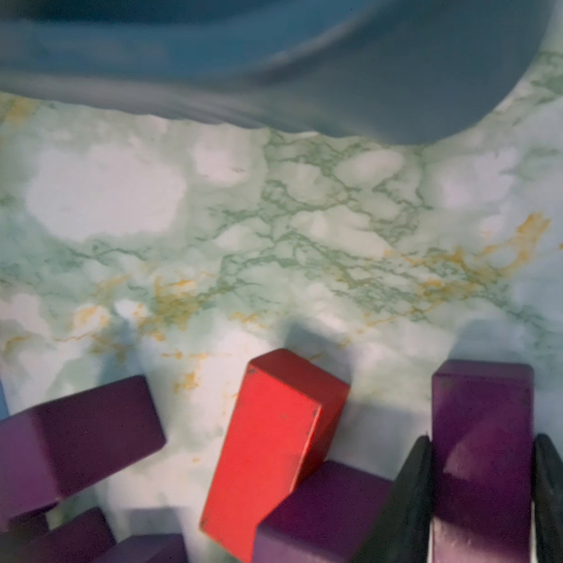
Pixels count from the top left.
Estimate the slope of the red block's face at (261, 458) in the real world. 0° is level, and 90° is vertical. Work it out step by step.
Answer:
Normal (right, down, forward): [-0.67, 0.05, -0.74]
Up: [-0.67, 0.06, -0.74]
Result: 0°
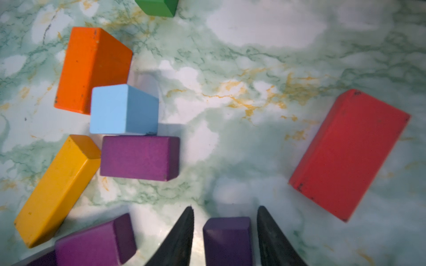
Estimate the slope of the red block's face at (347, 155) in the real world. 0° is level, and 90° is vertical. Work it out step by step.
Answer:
Normal (right, down, forward): [-0.29, -0.08, -0.96]
Up: [-0.26, -0.08, -0.96]
Result: 1°
